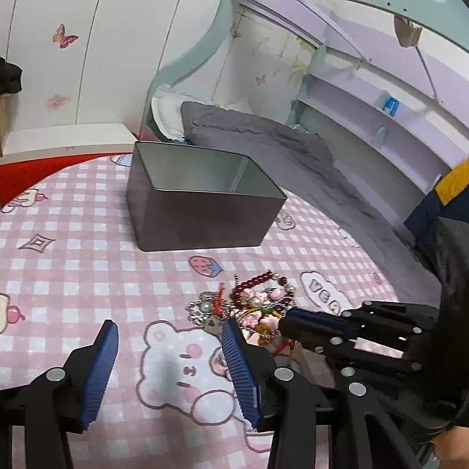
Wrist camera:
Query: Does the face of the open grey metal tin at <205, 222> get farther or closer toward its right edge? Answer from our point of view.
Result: Farther
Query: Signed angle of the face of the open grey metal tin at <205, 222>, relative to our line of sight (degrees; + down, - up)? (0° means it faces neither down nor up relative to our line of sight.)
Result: 45
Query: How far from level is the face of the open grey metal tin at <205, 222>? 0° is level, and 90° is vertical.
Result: 89 degrees
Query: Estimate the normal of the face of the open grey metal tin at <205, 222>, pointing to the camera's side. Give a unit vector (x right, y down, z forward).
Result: (0.41, 0.69, -0.59)
